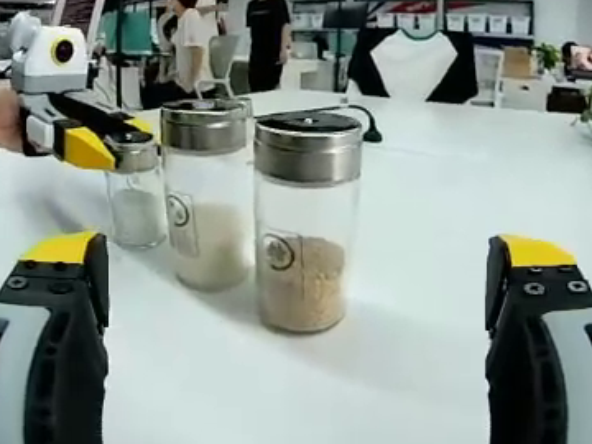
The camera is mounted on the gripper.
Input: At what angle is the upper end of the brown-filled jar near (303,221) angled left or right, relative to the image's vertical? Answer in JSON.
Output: {"direction": "right", "degrees": 3}
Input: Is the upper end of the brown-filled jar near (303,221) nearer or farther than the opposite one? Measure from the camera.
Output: Nearer
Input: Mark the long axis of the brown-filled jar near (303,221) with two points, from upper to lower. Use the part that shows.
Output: (307,108) and (297,333)
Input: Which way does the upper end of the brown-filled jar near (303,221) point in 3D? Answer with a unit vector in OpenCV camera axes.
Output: (0.03, -0.88, -0.48)
